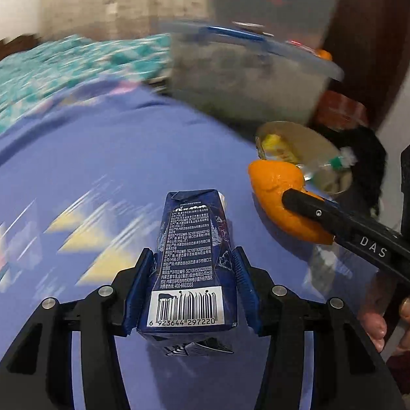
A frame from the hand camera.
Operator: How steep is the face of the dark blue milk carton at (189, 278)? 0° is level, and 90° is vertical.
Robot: 26 deg
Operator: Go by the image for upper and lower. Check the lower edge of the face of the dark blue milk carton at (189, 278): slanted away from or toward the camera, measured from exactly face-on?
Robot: Toward the camera
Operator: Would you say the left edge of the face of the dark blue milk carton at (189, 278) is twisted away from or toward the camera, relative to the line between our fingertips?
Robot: Away from the camera
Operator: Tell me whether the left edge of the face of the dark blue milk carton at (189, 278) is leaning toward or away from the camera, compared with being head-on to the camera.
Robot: Away from the camera
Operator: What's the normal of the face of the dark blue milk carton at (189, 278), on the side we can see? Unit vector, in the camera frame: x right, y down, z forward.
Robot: [-0.14, -0.84, -0.53]
